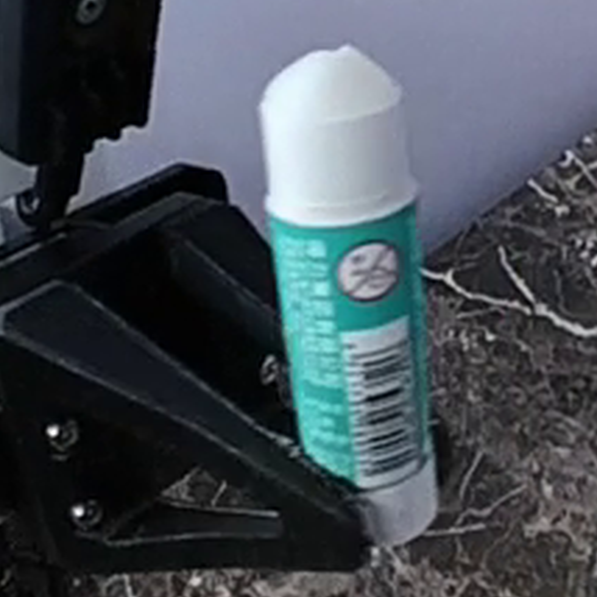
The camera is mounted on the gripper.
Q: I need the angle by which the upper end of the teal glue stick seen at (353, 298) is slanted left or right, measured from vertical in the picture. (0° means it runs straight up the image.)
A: 7 degrees left
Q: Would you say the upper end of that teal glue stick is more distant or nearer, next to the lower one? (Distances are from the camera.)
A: nearer
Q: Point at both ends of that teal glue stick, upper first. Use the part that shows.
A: (322, 51) and (382, 544)
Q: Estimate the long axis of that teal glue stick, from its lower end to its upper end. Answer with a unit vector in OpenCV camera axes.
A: [-0.13, -0.87, -0.47]
